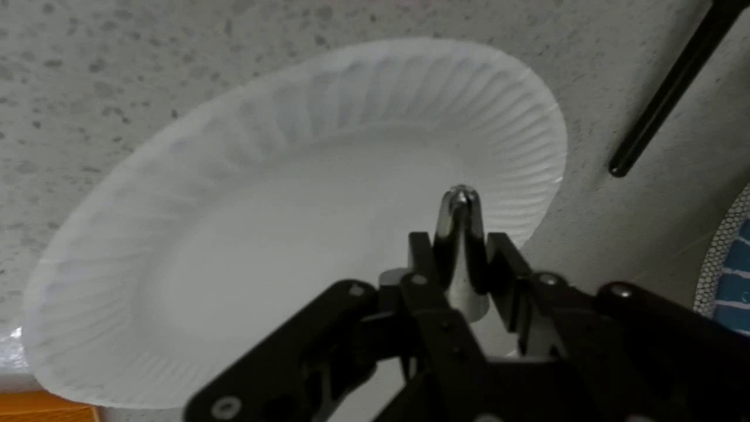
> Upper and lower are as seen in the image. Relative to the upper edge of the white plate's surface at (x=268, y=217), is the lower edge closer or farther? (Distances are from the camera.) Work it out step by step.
Normal (right, down, forward): [0.42, 0.73, -0.54]
Result: farther
